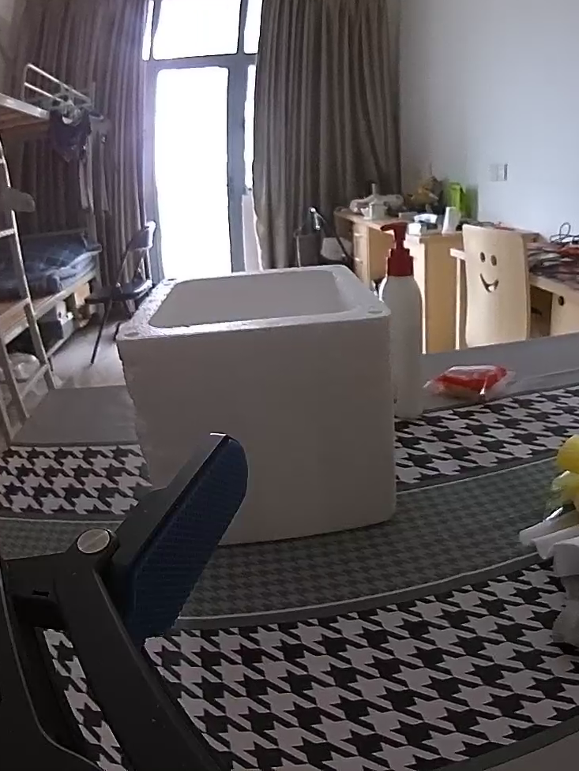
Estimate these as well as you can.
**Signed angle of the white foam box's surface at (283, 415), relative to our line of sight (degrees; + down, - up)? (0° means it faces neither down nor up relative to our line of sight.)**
28

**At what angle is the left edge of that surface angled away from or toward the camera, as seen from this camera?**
Toward the camera by 1°.

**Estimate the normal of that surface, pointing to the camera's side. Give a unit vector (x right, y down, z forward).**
[0.02, 0.41, -0.91]

